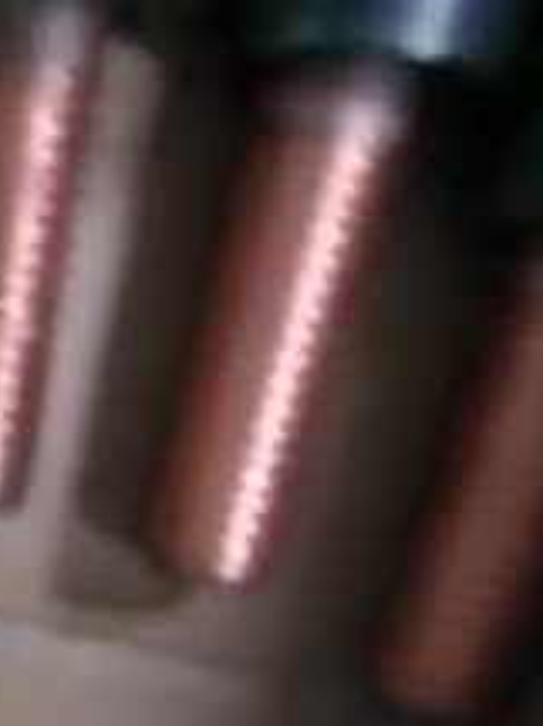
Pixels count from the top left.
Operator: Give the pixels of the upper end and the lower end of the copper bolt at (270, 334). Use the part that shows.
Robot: (343, 58) and (202, 582)
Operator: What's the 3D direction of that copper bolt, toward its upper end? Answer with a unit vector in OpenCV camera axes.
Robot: (0.20, -0.98, 0.07)
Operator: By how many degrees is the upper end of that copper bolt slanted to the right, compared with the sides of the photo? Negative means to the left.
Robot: 15
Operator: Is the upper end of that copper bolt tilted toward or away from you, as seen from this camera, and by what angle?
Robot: 5 degrees away from me
